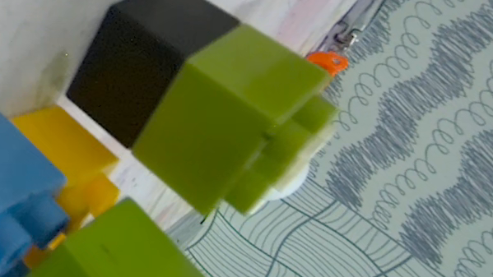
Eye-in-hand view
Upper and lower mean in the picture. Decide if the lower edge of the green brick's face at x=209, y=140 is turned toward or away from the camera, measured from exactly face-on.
away

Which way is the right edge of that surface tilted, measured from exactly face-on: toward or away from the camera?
toward

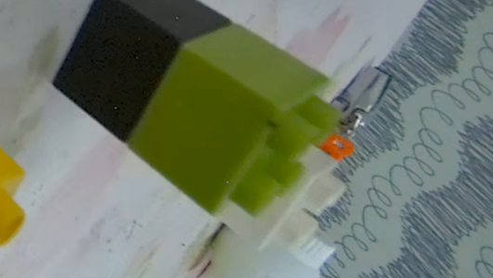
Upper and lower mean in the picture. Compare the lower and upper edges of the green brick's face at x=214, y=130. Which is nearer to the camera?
upper

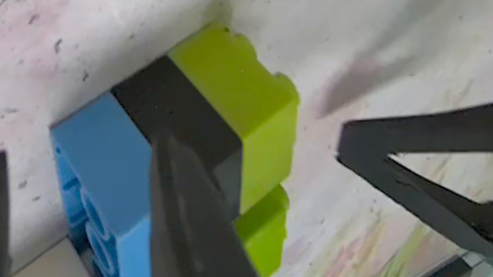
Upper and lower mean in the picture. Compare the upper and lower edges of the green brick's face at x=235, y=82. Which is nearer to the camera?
lower

